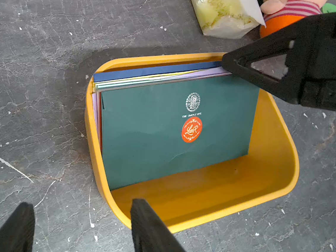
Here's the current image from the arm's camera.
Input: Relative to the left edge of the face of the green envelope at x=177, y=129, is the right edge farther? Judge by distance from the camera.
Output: Yes.
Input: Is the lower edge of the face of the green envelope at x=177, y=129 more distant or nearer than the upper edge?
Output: More distant.
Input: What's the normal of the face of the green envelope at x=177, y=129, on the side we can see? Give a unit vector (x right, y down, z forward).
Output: (0.63, 0.30, -0.72)
